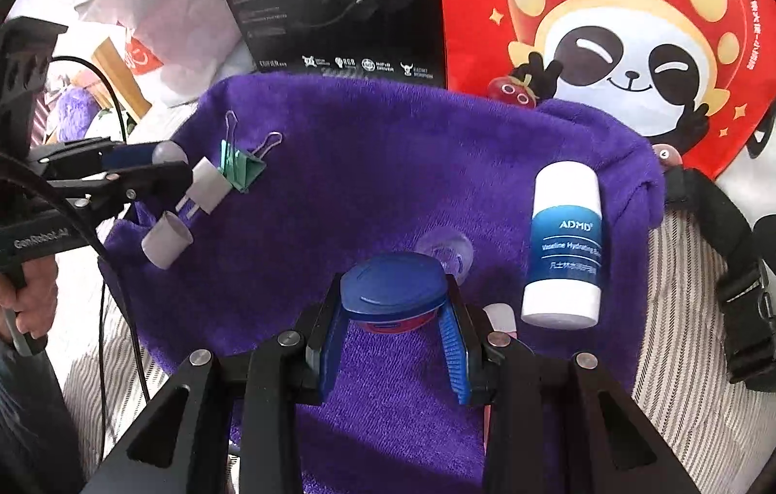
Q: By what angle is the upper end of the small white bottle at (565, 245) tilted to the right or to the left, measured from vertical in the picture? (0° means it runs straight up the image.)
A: To the right by 2 degrees.
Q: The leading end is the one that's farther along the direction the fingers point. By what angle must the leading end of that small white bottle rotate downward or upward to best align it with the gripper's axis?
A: Turn it downward by 47 degrees.
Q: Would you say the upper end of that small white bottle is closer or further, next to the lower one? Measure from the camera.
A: Further.
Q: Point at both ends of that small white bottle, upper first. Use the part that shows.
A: (563, 161) and (559, 329)
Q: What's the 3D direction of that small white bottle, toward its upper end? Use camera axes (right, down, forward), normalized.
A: [0.28, -0.90, 0.32]
